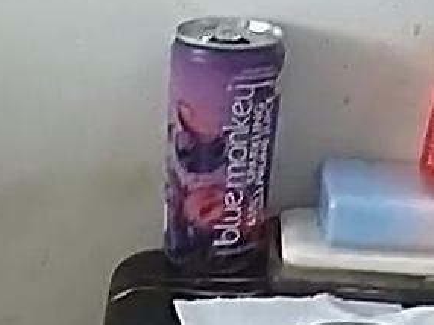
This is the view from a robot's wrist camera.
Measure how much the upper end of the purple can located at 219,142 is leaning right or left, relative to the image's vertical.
4 deg right
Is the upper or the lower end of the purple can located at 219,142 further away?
the lower end
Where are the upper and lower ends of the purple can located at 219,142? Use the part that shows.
228,17 and 212,269
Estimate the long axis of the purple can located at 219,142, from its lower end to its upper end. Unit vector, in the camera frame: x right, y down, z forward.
[0.04, -0.91, -0.41]
